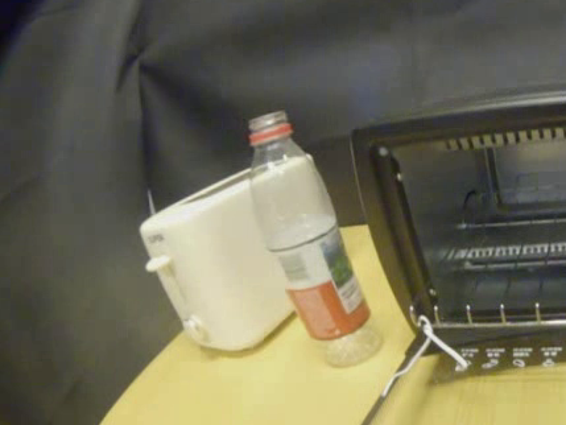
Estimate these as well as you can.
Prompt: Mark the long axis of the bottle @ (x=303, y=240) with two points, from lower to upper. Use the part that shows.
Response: (x=362, y=360) and (x=264, y=115)

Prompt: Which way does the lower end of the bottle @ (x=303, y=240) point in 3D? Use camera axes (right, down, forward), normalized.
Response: x=0.34, y=0.92, z=0.17

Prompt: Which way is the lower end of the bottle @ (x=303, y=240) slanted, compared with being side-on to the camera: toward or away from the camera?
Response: away

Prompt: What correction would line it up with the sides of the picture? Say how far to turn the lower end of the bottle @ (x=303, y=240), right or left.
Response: turn it left by 22 deg

